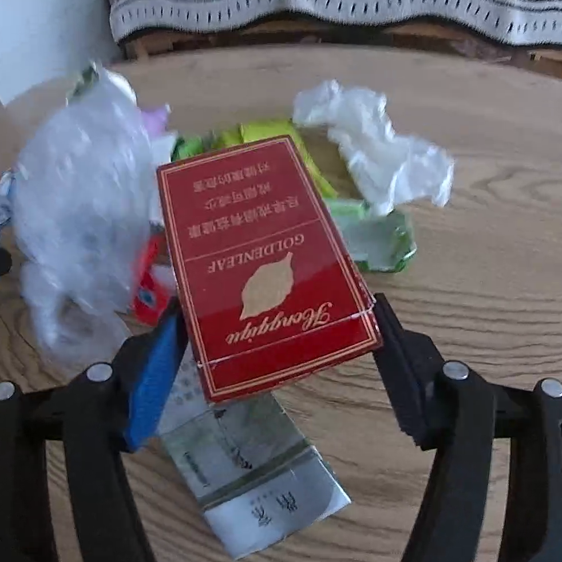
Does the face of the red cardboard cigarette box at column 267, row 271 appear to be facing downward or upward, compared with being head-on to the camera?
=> Up
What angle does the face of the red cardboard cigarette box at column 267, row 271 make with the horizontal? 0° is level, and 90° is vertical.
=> 10°
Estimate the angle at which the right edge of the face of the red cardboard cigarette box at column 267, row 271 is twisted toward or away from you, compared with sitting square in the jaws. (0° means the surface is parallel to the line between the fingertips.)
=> 3° toward
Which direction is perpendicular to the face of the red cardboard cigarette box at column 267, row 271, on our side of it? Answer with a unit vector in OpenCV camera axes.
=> [-0.05, -0.36, -0.93]
